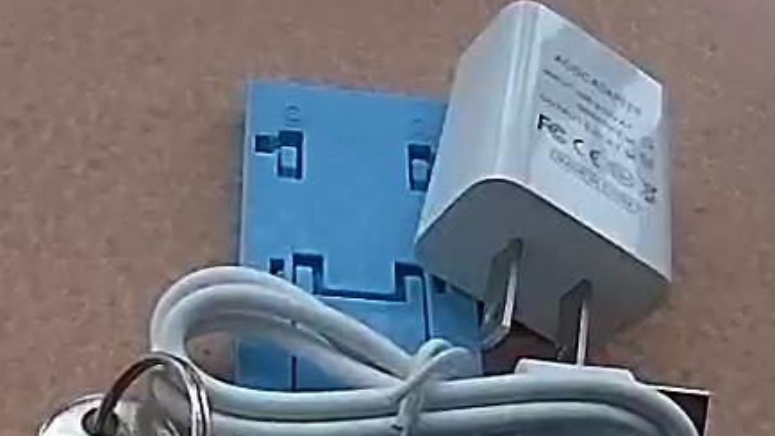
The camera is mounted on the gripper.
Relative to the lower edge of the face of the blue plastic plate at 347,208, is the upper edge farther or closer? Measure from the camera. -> farther
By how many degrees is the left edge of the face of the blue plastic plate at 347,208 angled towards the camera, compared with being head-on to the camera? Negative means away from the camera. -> 12
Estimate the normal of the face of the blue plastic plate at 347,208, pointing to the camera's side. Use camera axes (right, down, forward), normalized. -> (0.20, -0.60, -0.78)
